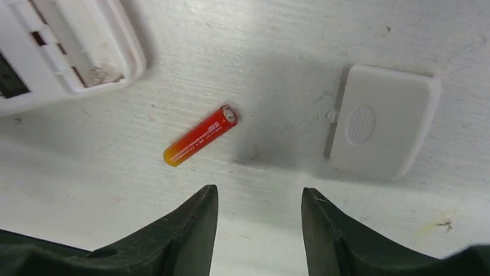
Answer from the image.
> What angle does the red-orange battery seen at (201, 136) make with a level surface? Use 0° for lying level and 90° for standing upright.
1°
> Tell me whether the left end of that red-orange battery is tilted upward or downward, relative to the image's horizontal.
downward
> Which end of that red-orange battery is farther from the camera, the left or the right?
the left end
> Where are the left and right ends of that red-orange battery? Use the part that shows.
(166, 162) and (234, 111)
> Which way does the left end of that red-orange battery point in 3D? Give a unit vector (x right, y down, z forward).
x=-0.71, y=0.48, z=0.52
